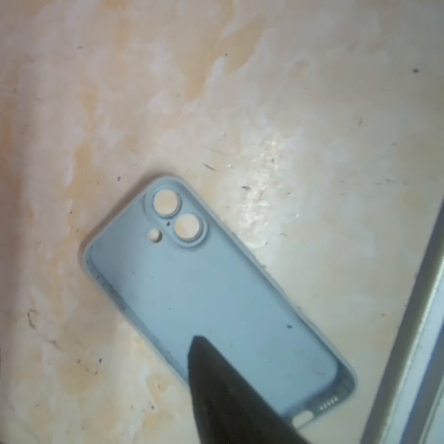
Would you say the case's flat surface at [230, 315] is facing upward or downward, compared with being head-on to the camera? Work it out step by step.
Normal (right, down, forward): [0.24, 0.18, -0.95]
Result: Down
